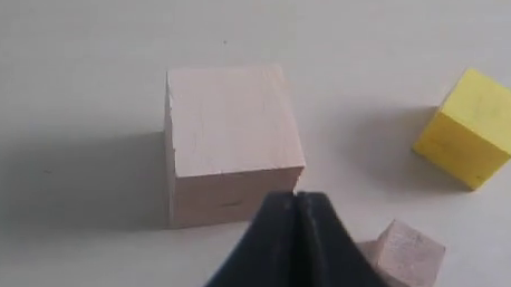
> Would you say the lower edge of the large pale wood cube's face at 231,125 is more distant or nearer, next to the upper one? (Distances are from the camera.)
Nearer
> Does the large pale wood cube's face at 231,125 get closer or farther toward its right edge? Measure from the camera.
Farther
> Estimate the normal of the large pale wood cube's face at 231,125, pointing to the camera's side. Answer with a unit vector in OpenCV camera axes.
(0.16, -0.54, -0.82)
